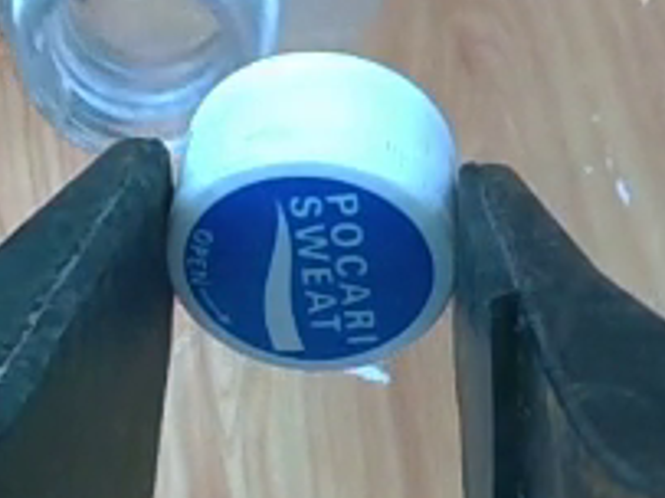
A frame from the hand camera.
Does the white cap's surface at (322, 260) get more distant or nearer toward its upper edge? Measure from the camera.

Nearer

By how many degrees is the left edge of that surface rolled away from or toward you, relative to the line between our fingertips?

Away from me by 2°

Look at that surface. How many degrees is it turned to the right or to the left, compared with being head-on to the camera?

To the left by 6°

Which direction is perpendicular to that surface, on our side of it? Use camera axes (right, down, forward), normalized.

[-0.08, 0.57, -0.82]

